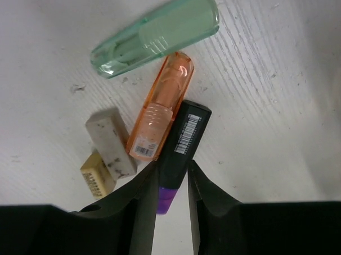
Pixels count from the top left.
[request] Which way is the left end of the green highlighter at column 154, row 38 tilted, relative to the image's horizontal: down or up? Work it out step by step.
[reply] Ends: left column 93, row 66; right column 217, row 9
Result: Down.
